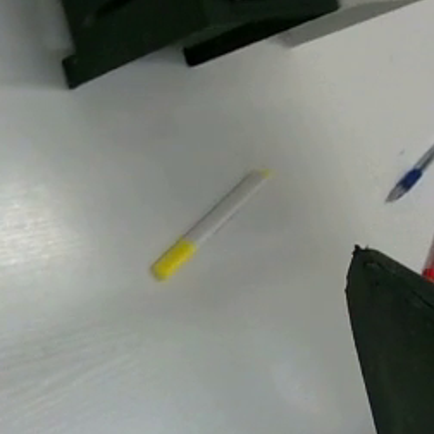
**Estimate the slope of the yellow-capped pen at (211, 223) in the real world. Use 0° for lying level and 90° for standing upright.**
2 deg

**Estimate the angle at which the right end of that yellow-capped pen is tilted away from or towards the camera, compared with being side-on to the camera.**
38 deg away from the camera

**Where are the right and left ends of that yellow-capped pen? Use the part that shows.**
(266, 170) and (156, 276)

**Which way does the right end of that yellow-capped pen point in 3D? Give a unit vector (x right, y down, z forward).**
x=0.57, y=-0.55, z=0.62

